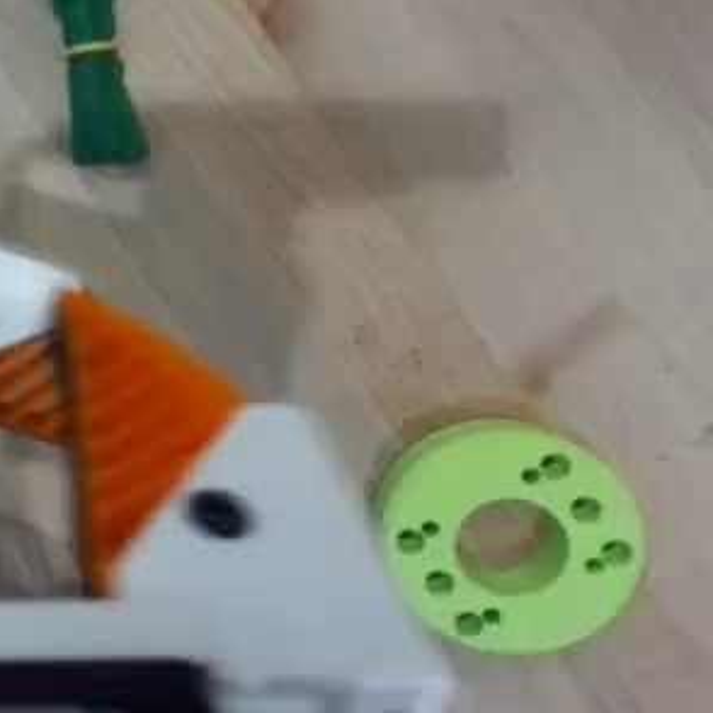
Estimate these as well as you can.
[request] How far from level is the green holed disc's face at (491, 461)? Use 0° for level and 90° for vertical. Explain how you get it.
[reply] Normal (right, down, forward): (0.20, 0.27, -0.94)
Up: (0.19, 0.23, -0.96)
Result: 3°
